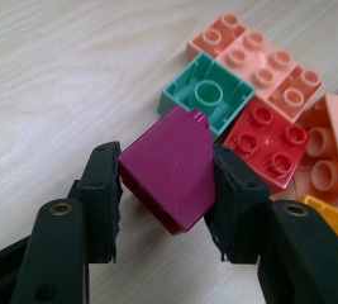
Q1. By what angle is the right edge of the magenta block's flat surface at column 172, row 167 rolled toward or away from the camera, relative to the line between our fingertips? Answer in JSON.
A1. {"direction": "away", "degrees": 1}

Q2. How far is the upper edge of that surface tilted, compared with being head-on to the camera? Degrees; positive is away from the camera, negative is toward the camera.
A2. 17

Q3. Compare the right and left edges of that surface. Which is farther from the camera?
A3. right

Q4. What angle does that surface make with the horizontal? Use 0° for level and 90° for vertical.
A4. 3°

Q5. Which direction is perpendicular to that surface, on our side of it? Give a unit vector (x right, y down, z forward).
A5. [0.13, -0.34, -0.93]

